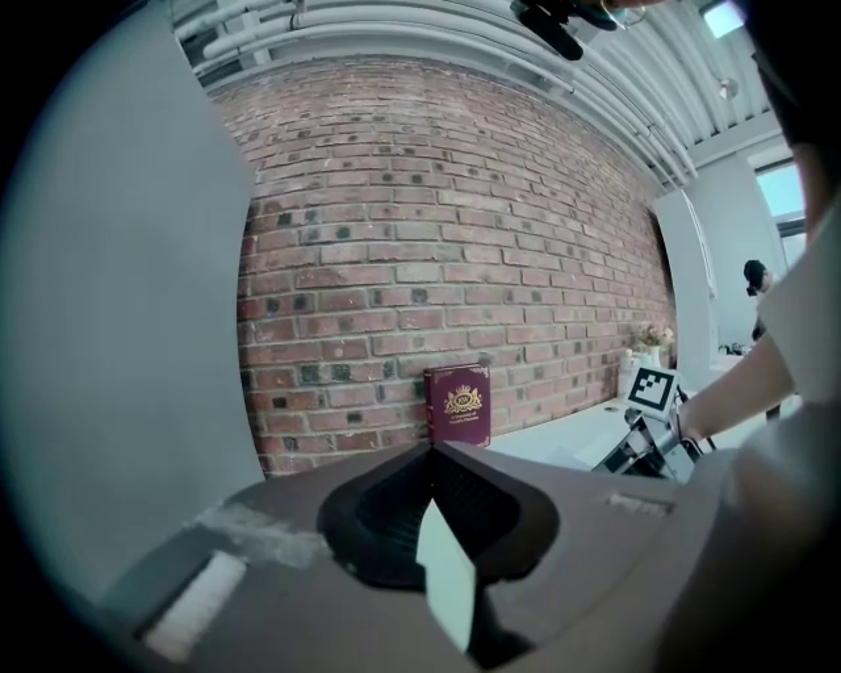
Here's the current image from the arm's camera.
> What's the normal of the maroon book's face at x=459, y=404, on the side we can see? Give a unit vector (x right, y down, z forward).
(0.20, -0.04, -0.98)
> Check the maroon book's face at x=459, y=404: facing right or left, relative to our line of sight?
right
